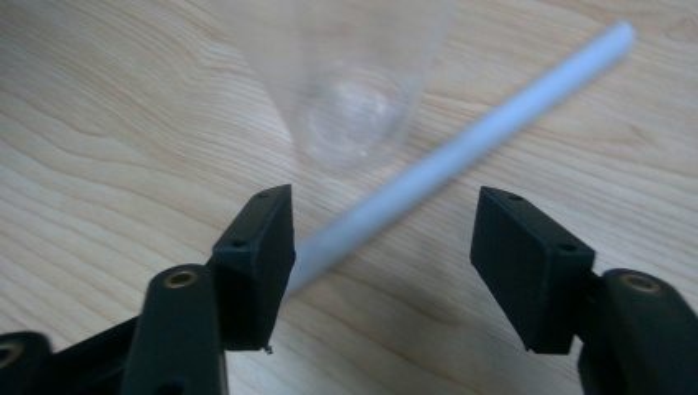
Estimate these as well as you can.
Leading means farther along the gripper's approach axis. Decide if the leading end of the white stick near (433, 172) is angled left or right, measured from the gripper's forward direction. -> right
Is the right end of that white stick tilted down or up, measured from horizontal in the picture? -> up
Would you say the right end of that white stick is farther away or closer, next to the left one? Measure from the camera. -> farther away
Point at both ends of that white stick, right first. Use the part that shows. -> (635, 32) and (276, 279)
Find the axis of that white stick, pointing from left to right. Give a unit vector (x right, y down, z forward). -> [0.82, -0.55, 0.16]
